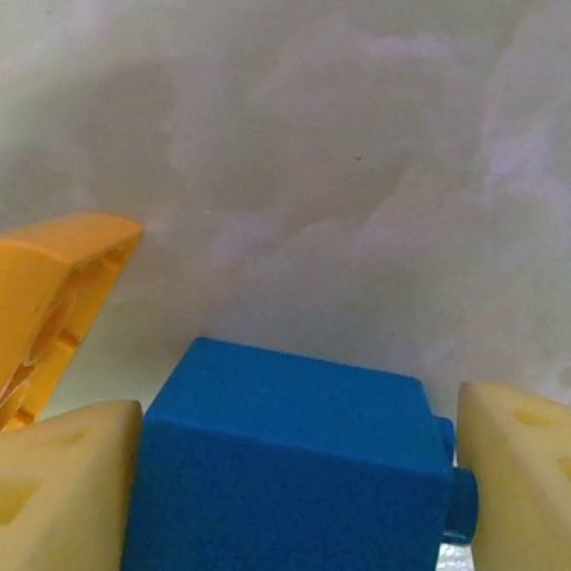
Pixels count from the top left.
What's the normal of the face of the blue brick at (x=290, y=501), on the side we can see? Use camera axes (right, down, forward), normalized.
(-0.08, 0.20, -0.98)
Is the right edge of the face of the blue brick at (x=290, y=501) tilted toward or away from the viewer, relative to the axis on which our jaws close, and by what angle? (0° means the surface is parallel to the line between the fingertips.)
4 deg toward.
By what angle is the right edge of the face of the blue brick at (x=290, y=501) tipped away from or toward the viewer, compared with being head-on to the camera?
5 deg toward.
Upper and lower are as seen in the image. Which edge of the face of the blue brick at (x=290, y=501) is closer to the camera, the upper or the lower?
Upper.
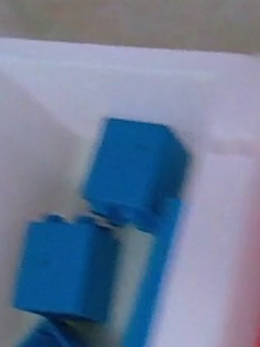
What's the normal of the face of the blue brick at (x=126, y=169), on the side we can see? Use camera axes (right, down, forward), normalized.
(-0.38, -0.36, -0.85)
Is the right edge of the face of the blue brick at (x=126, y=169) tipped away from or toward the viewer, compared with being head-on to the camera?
Toward.
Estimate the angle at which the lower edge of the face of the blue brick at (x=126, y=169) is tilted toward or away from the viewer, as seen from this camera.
23 deg toward.
